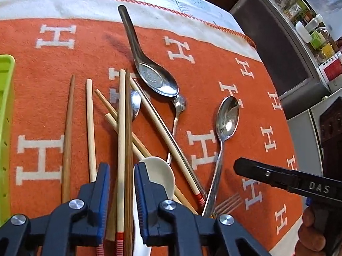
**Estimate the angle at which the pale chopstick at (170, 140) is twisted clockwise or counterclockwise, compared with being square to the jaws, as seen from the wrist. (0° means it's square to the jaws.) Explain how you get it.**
Ends: upper (130, 78); lower (205, 204)
Axis, lower to upper (right, down, forward): x=-0.53, y=-0.85, z=0.01
Fingers: x=-0.27, y=-0.29, z=0.92
Result: counterclockwise by 33°

